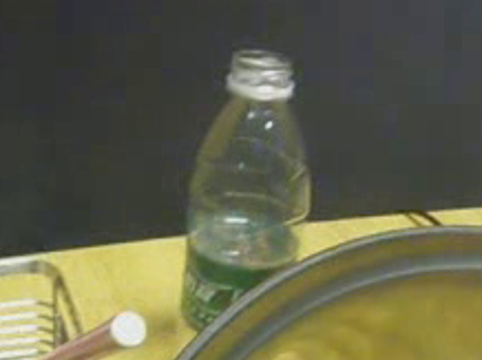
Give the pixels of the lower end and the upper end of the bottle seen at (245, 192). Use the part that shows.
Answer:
(212, 332) and (268, 51)
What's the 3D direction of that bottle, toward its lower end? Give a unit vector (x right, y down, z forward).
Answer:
[-0.19, 0.96, 0.22]
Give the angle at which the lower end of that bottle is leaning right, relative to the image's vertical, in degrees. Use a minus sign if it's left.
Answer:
-11
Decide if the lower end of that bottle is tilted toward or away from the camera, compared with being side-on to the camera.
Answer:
Away.
